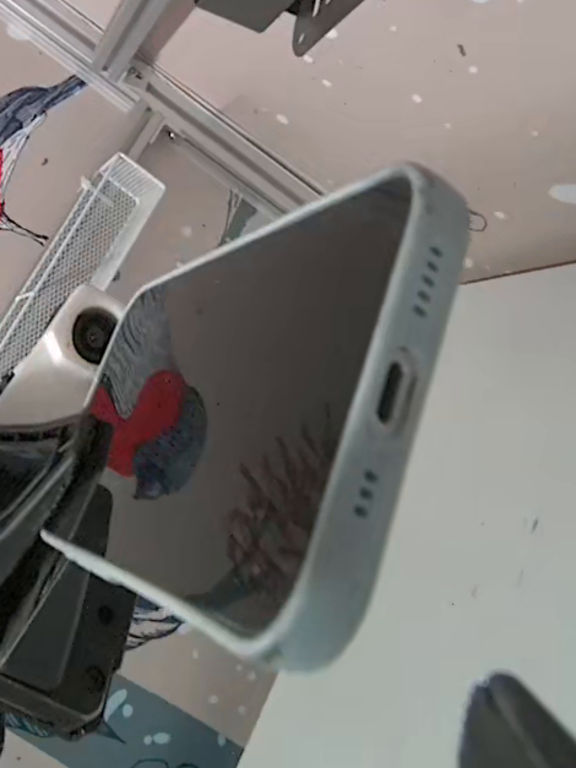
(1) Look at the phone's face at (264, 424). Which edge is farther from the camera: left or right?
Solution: Left.
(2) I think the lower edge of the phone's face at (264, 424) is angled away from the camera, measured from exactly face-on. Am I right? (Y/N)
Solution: N
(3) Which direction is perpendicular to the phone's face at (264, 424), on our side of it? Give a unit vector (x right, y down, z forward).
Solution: (-0.83, -0.37, -0.42)
